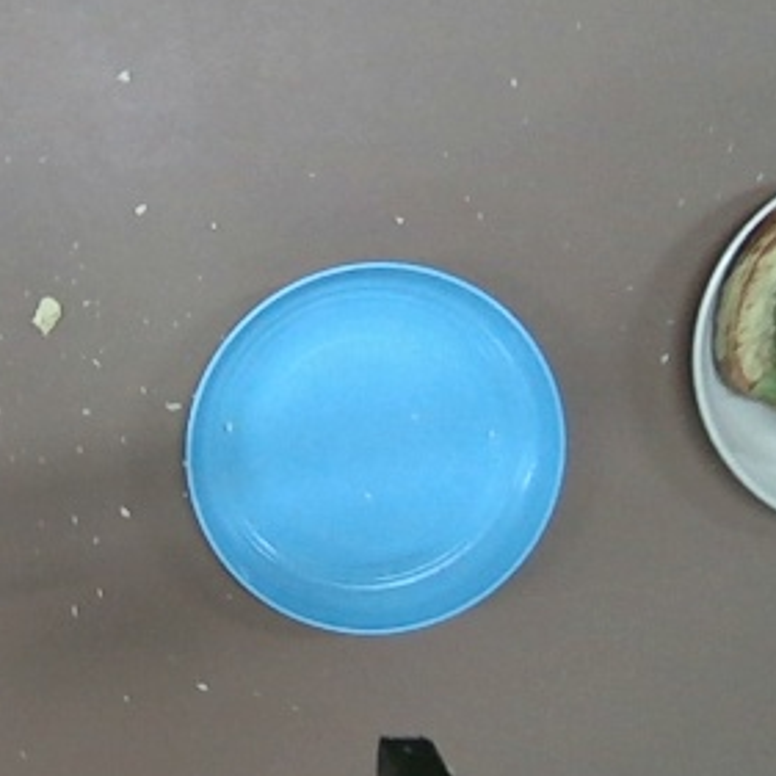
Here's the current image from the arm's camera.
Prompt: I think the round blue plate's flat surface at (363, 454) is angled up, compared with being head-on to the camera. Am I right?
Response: no

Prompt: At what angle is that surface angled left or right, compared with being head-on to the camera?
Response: 11° right

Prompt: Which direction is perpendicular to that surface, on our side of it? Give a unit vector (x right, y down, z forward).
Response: (0.21, 0.17, -0.96)

